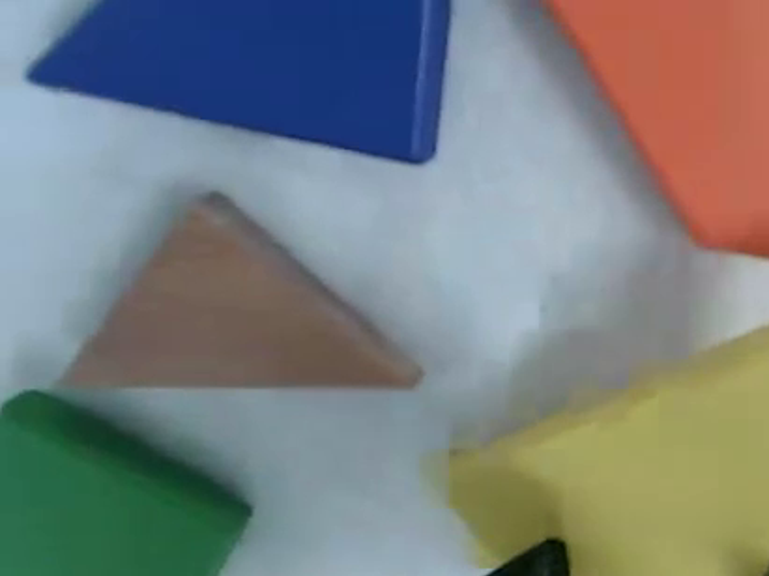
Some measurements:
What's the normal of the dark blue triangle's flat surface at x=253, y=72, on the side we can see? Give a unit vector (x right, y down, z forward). (-0.32, 0.33, -0.89)
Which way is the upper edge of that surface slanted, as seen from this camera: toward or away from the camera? Toward
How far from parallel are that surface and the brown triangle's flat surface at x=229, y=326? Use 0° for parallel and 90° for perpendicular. 3 deg
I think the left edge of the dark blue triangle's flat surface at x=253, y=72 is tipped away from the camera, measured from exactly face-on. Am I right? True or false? True
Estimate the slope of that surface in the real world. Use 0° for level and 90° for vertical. 3 deg
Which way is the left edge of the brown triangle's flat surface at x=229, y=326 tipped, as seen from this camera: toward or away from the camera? Away
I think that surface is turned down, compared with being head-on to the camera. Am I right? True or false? True
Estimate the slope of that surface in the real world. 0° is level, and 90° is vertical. 1 deg
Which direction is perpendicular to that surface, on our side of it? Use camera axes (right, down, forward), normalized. (-0.27, 0.35, -0.90)
